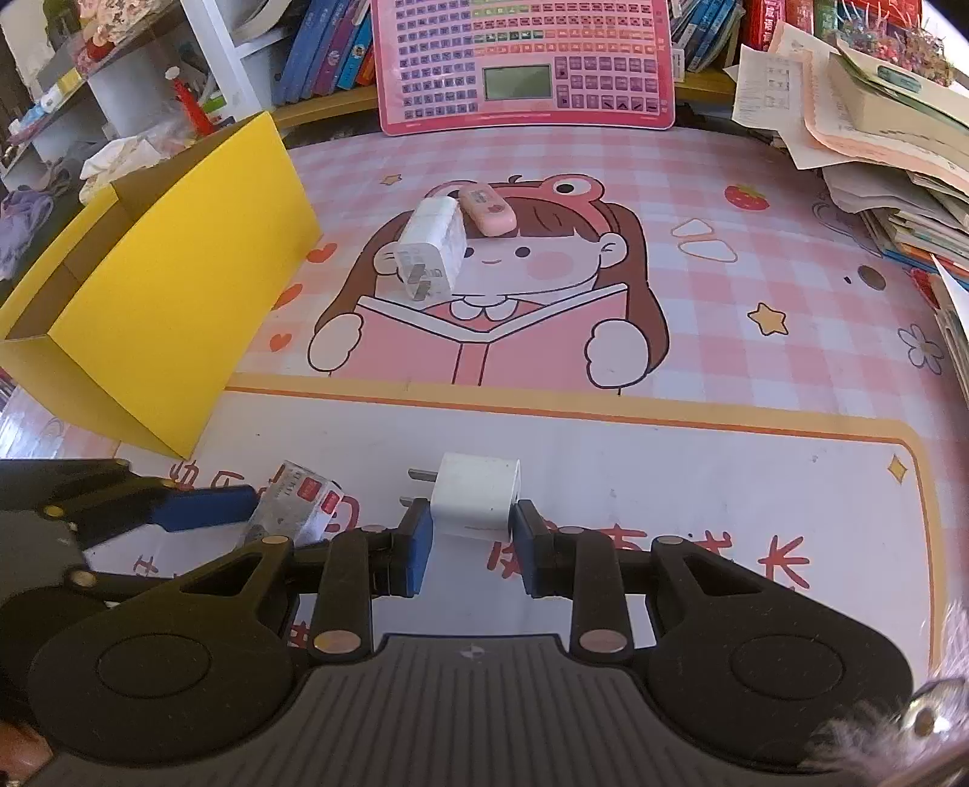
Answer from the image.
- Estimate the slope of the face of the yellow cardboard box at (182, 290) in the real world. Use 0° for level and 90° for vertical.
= 90°
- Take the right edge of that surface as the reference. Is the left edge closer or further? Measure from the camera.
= Closer
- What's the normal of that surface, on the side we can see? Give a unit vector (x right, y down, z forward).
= [0.97, 0.08, -0.25]
